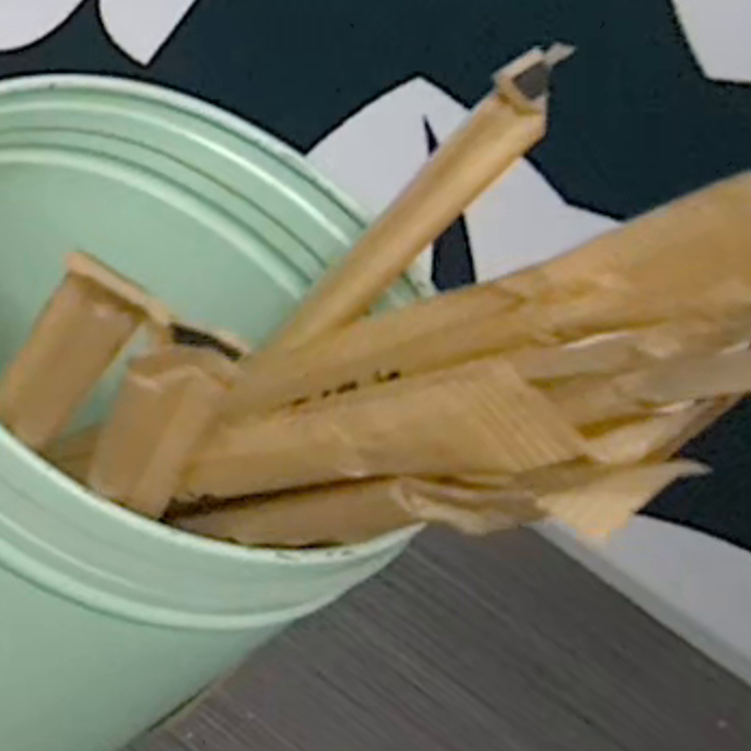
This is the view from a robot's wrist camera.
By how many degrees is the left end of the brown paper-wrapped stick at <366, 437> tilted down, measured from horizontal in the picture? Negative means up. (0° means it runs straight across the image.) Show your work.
Ends: left <181, 466>; right <577, 404>
Result: 9
